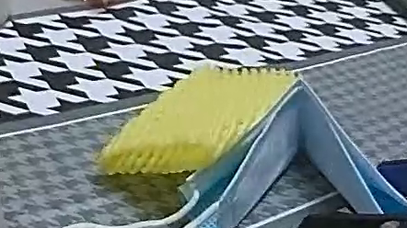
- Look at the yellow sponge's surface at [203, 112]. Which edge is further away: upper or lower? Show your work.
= Normal (right, down, forward): (-0.14, -0.86, -0.49)
Result: Upper.
